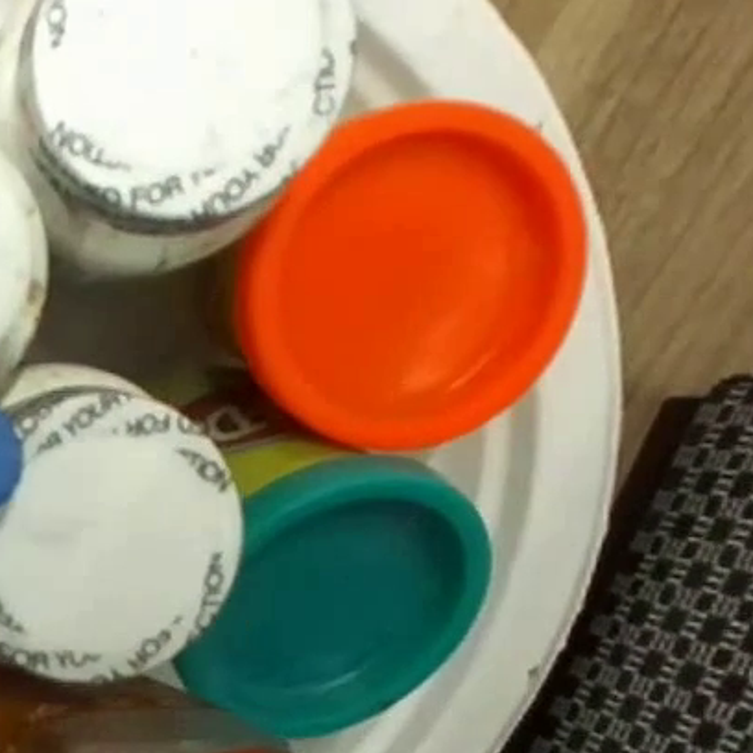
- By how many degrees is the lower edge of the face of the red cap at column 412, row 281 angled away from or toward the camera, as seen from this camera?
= 4° away
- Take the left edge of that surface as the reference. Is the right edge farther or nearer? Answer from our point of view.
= Farther
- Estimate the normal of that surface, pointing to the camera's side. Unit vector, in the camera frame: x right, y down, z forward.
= (0.49, 0.12, -0.87)
